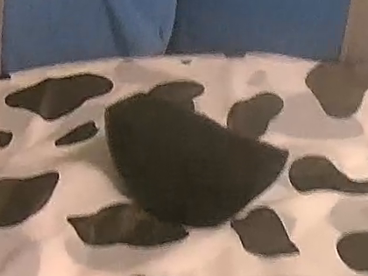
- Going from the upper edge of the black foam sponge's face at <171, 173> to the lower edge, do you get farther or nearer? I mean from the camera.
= farther
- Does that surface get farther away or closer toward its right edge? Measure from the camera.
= closer
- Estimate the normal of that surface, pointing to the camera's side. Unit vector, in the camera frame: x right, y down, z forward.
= [-0.53, 0.32, -0.78]
